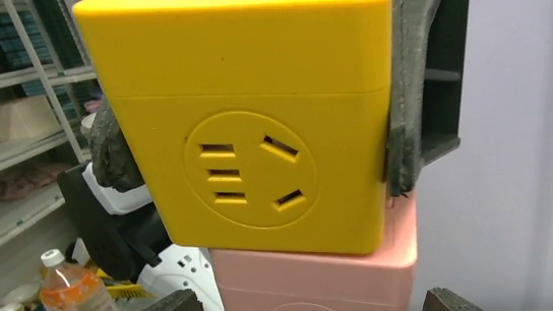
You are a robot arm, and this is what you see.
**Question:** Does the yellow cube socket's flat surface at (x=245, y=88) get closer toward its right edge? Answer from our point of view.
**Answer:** yes

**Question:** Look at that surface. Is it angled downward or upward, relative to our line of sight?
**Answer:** downward

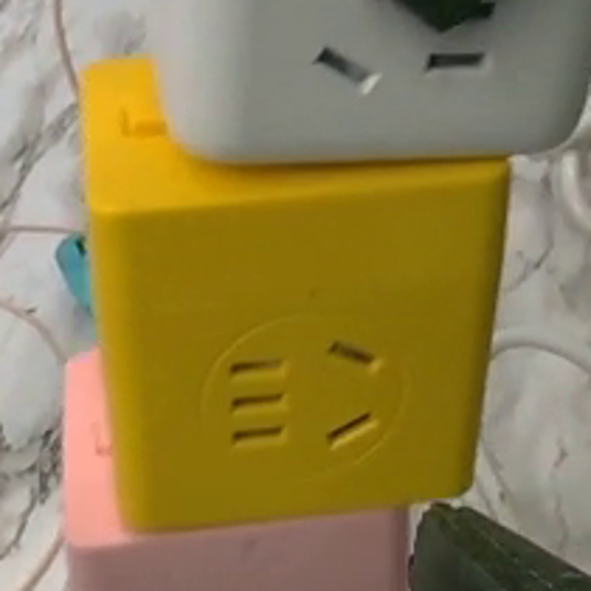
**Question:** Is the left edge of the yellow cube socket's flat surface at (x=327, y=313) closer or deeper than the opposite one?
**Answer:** closer

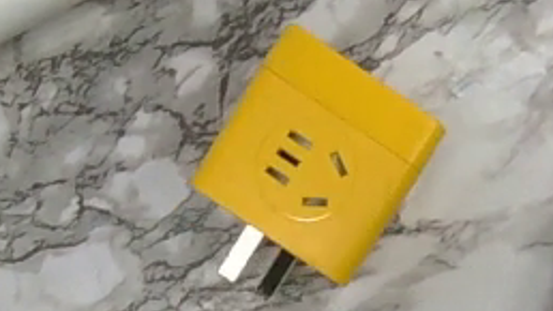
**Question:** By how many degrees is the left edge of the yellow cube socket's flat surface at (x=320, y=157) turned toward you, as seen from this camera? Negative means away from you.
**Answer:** -3

